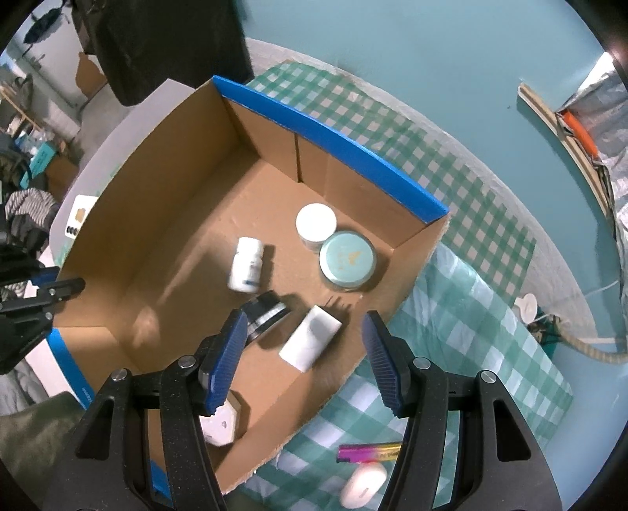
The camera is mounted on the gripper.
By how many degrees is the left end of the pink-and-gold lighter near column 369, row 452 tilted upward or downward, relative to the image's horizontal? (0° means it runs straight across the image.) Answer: 5 degrees down
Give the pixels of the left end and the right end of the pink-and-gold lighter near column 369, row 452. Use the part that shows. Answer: column 336, row 454 and column 401, row 448
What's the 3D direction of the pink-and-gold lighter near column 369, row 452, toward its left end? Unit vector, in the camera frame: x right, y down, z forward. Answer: [-1.00, -0.06, -0.01]
